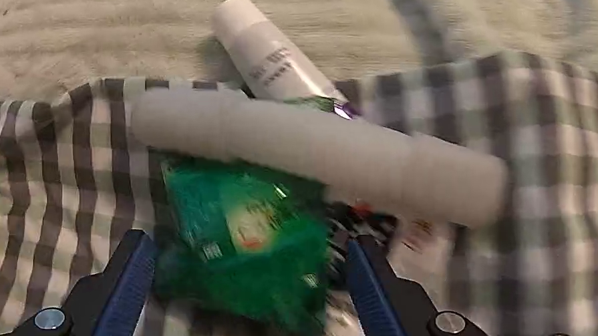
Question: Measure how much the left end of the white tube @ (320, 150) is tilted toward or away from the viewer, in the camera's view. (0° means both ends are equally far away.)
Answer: 2° away

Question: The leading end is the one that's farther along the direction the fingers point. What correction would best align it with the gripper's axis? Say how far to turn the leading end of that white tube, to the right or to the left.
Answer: turn it 74° right

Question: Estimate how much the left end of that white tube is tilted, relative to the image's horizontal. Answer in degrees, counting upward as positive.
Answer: 15

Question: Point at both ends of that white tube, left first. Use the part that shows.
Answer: (134, 100) and (504, 200)

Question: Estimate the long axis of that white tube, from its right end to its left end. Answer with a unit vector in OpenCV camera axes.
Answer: x=-0.96, y=-0.27, z=0.07

